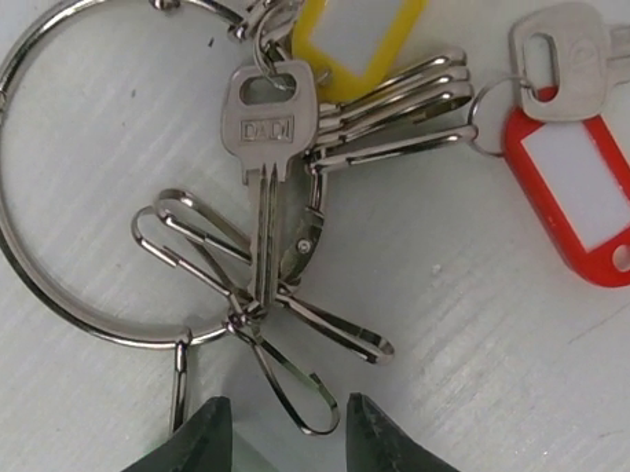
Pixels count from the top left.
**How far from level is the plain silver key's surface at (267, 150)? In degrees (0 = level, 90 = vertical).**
21°.

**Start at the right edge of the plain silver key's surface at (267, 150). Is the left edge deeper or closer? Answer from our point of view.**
Deeper.

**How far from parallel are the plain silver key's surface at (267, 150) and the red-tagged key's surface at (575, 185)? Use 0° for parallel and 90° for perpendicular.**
21°.

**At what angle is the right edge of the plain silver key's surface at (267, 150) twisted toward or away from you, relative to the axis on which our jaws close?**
Toward by 23°.

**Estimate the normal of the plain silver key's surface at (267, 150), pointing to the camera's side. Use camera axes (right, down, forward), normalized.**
(-0.36, -0.03, -0.93)

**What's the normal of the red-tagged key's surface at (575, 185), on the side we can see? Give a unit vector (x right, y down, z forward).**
(-0.01, -0.02, -1.00)

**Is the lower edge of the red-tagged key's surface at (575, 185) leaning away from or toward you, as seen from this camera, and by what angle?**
Toward by 5°.

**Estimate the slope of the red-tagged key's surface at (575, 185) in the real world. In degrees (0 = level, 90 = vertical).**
5°.

